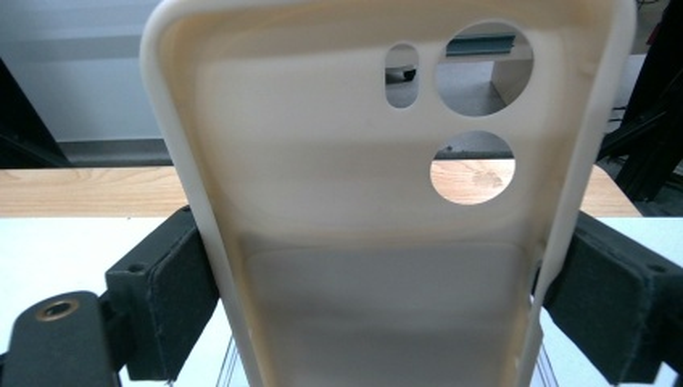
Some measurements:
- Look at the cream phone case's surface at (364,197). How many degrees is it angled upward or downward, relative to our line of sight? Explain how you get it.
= Normal (right, down, forward): x=-0.05, y=0.42, z=-0.90
Result: down by 26°
